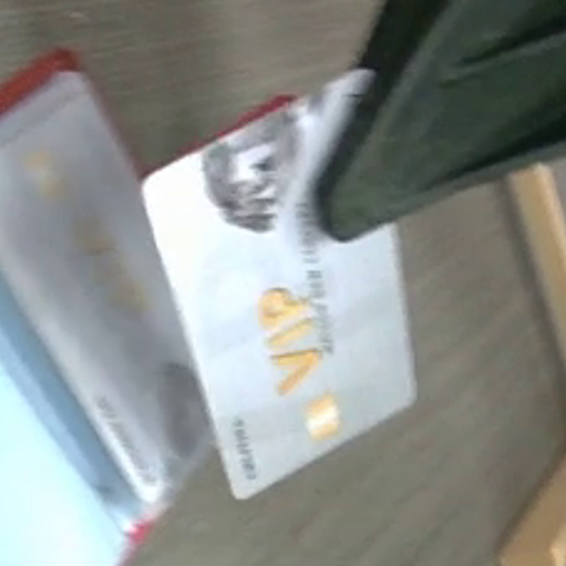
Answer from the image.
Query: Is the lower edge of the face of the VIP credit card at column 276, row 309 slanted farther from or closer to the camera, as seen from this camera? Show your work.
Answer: Normal (right, down, forward): [0.56, 0.28, -0.78]
Result: Farther from the camera
